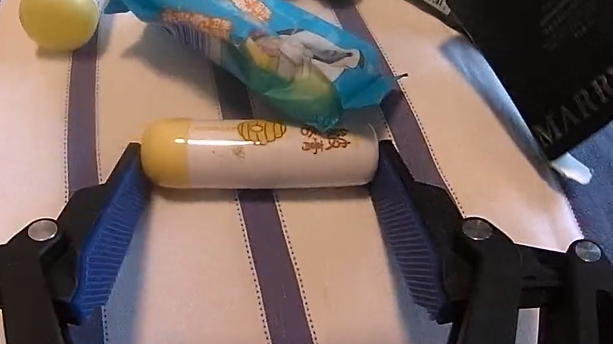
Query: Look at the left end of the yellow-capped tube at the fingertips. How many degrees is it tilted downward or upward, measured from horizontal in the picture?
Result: 3 degrees up.
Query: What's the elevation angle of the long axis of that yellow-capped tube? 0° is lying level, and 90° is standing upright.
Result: 0 degrees.
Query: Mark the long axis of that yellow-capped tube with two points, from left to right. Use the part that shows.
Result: [140, 148] and [377, 159]
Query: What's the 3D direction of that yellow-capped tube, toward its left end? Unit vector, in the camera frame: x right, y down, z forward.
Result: x=-0.99, y=-0.03, z=-0.14
